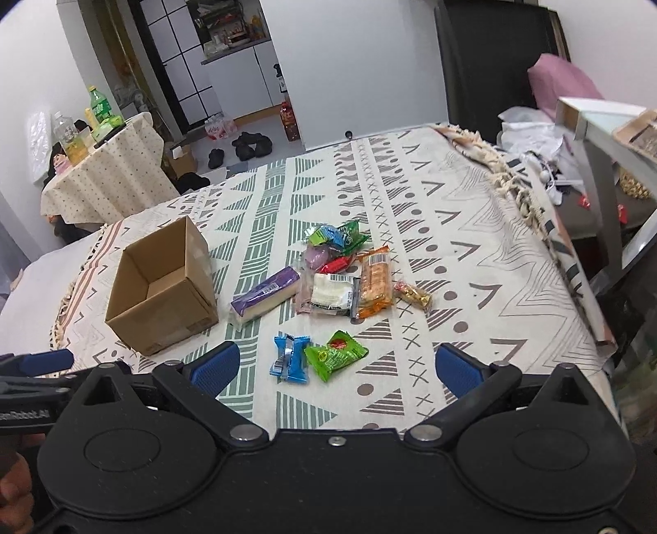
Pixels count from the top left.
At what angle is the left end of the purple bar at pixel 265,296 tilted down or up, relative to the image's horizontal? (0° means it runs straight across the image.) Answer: 32° down
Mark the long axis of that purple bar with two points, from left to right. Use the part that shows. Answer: 230,318 and 299,274
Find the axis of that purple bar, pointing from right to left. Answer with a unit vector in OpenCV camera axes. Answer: (-0.81, 0.51, -0.28)
